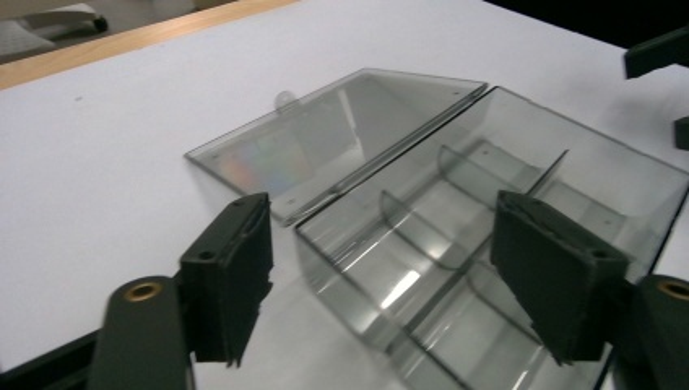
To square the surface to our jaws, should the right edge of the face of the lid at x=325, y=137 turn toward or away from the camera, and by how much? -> turn it toward the camera by 2 degrees
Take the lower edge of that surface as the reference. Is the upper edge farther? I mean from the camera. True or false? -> true
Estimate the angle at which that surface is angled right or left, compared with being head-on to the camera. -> right by 1 degree
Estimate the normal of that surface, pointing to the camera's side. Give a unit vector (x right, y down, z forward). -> x=0.04, y=-0.66, z=-0.75
